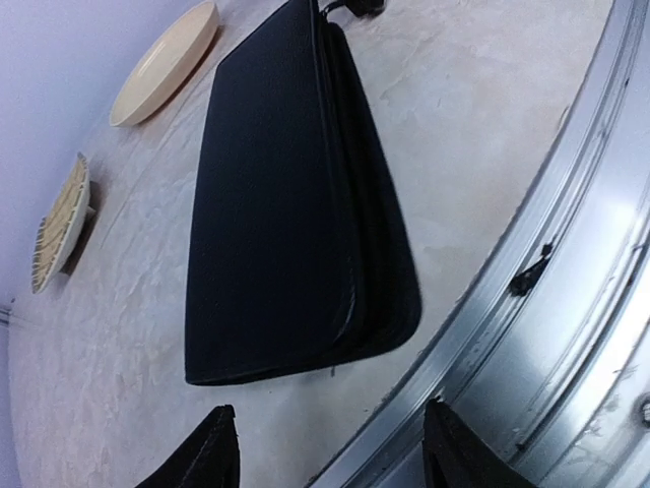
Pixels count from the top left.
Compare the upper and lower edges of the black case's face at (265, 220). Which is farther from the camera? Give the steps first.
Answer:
Normal (right, down, forward): x=-0.59, y=-0.30, z=-0.75
Result: The upper edge
